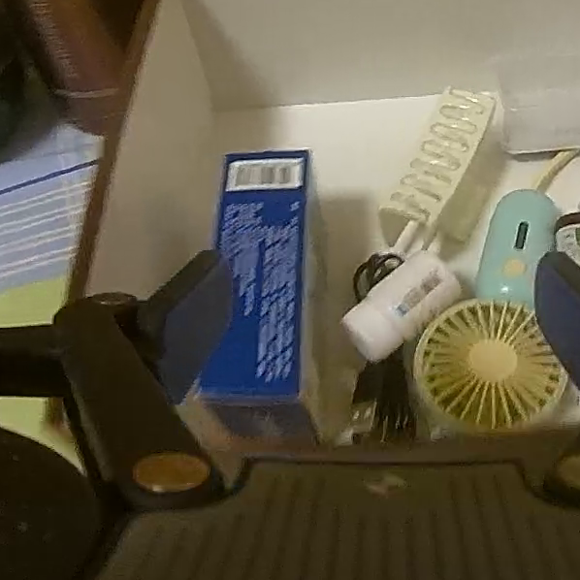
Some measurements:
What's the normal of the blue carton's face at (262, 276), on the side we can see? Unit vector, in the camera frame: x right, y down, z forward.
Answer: x=-0.12, y=-0.49, z=-0.86
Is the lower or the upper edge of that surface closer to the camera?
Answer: Lower.
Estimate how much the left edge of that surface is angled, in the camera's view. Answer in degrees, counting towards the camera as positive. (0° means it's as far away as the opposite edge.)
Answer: -10
